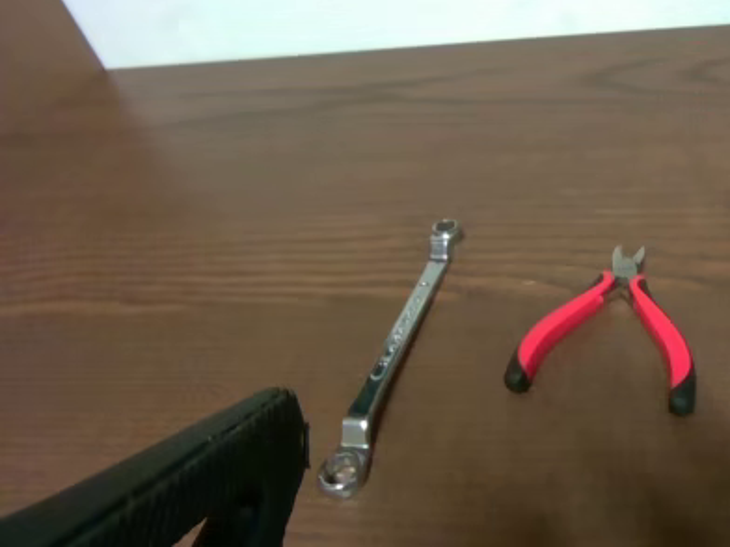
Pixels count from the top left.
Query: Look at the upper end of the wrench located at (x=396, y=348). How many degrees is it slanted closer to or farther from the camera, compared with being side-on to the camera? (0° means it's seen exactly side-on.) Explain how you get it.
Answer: Ends: upper (x=456, y=221); lower (x=327, y=494)
Axis, lower to upper (right, down, forward): [0.38, -0.68, 0.63]
Result: 36° farther from the camera
